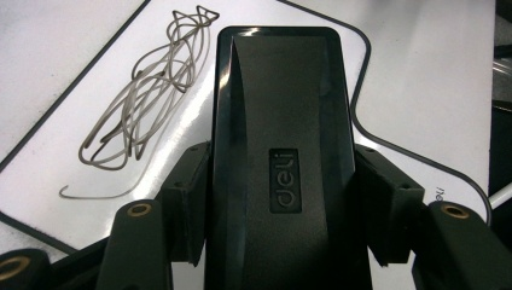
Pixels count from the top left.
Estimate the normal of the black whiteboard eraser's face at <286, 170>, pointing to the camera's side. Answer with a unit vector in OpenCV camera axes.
[0.04, -0.33, -0.94]
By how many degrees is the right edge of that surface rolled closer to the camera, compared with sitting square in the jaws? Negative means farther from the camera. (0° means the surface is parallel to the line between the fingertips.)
-2
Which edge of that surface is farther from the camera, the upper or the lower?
The upper edge
